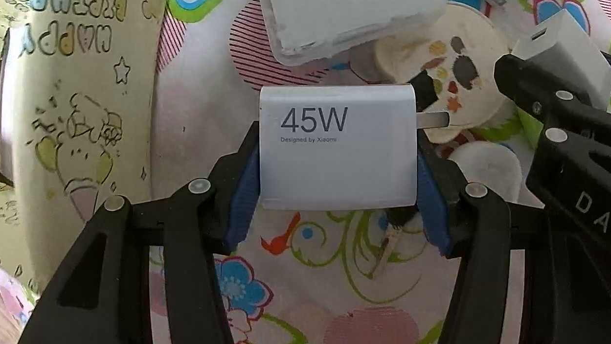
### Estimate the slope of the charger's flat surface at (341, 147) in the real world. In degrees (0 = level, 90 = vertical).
2 degrees

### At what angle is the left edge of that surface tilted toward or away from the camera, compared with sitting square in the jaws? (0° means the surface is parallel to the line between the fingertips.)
0 degrees

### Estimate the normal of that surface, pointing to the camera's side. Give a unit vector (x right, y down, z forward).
[-0.08, 0.15, -0.99]

